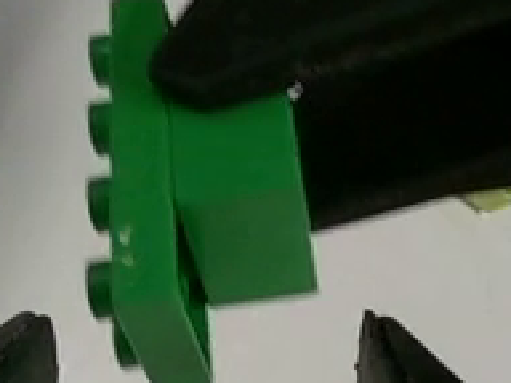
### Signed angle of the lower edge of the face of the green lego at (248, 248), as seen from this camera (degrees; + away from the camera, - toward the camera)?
53

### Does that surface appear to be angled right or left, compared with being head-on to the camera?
Right

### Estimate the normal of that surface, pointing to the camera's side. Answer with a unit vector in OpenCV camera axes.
[0.10, 0.76, -0.64]

